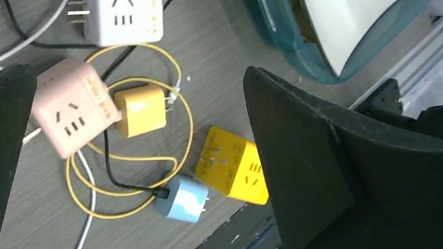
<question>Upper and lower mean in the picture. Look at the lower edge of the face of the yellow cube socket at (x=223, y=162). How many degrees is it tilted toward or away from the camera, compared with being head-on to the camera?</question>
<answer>Toward the camera by 13°</answer>
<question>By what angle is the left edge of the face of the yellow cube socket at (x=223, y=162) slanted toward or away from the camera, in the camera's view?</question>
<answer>Away from the camera by 43°</answer>
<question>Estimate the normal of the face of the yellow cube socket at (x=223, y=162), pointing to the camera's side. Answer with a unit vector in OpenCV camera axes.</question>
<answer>(-0.67, -0.22, -0.71)</answer>
